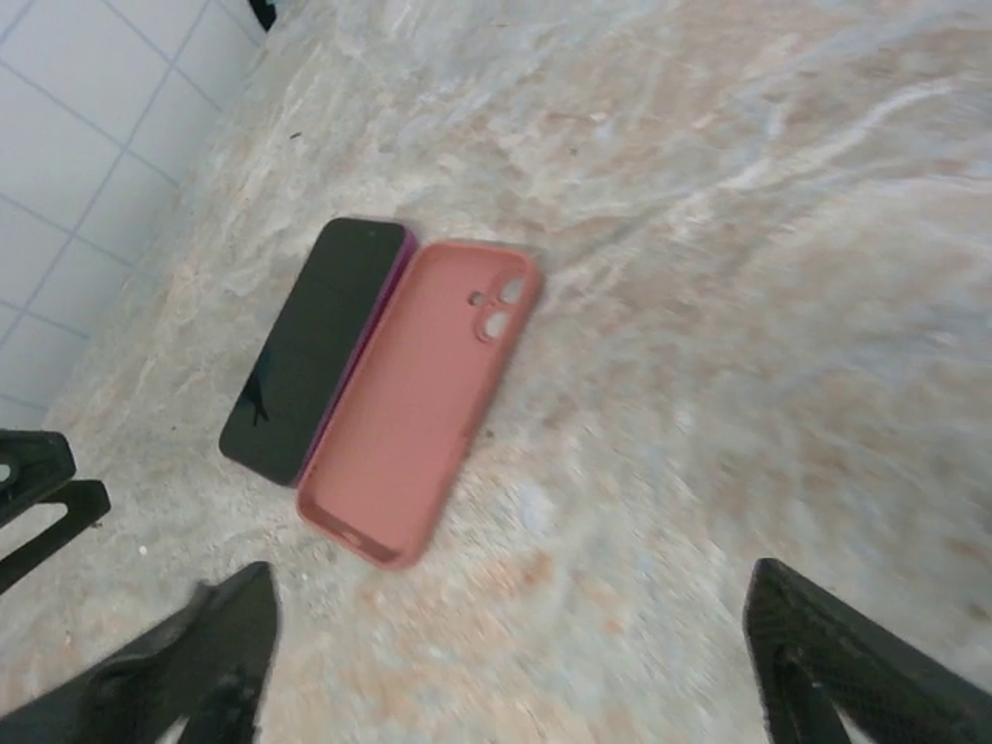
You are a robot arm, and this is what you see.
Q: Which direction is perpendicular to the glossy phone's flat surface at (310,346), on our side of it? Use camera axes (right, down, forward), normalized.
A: (-0.47, -0.36, -0.81)
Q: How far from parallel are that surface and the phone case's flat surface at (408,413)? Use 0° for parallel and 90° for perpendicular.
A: 0°
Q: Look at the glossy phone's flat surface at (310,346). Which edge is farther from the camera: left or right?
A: left
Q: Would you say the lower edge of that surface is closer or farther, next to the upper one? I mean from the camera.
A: closer
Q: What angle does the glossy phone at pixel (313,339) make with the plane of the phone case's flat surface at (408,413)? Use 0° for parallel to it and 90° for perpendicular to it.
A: 0°
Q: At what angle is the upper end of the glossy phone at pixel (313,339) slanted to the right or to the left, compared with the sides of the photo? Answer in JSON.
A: {"direction": "right", "degrees": 26}
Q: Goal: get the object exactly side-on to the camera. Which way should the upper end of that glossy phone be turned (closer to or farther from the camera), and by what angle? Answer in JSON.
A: {"turn": "closer", "degrees": 7}
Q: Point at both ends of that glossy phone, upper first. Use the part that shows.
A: (376,211) and (248,471)
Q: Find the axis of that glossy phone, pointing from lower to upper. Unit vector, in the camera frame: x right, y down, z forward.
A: (0.39, -0.90, 0.18)
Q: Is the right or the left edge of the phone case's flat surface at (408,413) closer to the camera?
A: right
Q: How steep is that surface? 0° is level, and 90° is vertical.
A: 1°
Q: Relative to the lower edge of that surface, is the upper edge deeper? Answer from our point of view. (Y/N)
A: Y
